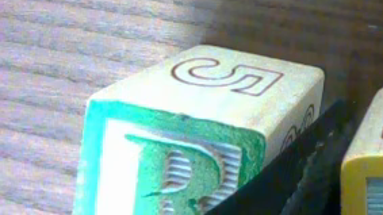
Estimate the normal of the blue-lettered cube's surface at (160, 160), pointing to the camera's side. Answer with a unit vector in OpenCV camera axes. (-0.48, 0.36, -0.80)
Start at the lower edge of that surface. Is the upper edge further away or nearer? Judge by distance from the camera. Nearer
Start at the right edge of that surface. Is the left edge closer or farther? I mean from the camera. Farther
